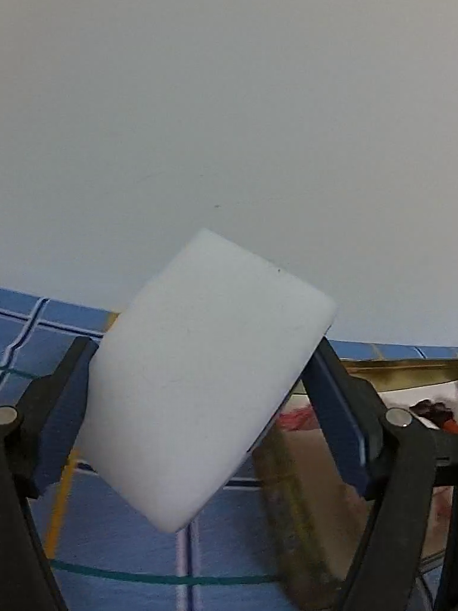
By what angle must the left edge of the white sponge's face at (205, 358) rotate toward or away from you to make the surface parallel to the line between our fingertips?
Turn it 8° toward me.
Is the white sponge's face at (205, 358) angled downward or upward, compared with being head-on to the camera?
Upward.
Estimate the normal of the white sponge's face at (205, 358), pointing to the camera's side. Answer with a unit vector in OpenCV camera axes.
[-0.04, -0.30, -0.95]
